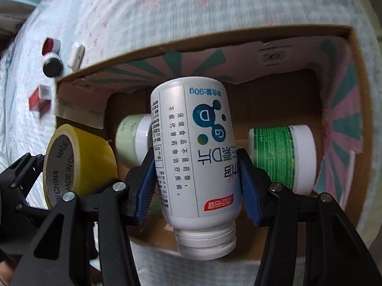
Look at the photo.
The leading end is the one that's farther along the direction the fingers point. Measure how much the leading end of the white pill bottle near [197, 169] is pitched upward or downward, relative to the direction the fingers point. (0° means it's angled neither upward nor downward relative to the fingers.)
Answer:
Up by 65 degrees.
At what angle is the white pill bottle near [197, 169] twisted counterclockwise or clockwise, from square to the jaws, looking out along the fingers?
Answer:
CCW by 7 degrees.
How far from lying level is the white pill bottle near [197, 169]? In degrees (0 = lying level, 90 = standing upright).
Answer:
6 degrees.
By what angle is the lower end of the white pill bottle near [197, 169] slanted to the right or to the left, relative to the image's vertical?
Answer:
Right by 7 degrees.
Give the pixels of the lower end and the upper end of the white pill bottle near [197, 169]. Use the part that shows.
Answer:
[208, 259] and [187, 77]
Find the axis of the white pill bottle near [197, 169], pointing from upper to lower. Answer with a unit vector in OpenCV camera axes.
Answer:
x=0.11, y=0.99, z=0.02
